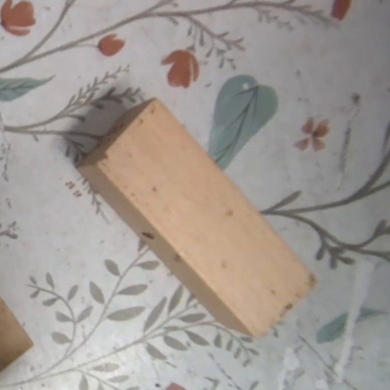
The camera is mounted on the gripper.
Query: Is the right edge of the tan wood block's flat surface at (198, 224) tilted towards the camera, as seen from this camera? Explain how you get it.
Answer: Normal (right, down, forward): [0.62, 0.00, -0.79]
Result: No
